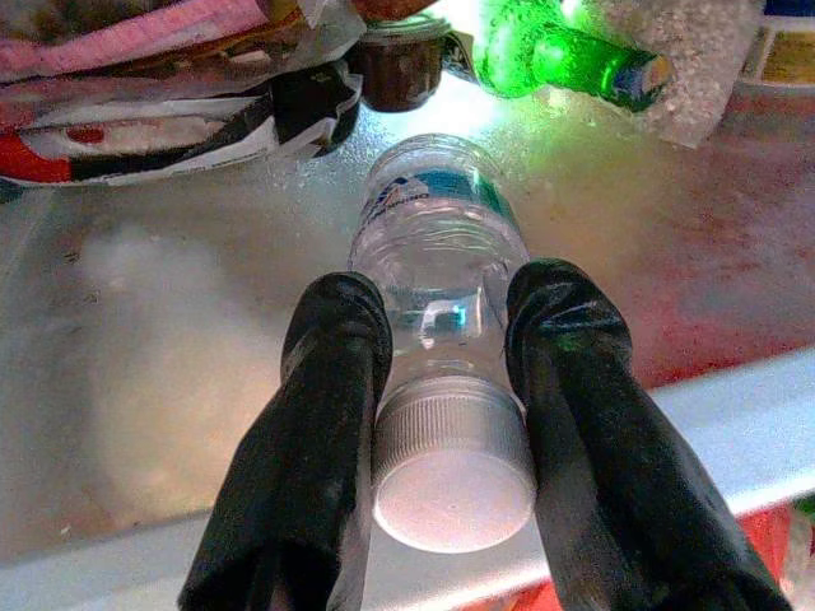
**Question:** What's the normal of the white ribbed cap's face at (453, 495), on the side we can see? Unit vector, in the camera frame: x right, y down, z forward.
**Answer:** [-0.08, 0.43, -0.90]

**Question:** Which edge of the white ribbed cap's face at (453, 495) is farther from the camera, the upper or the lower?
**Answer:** the lower edge

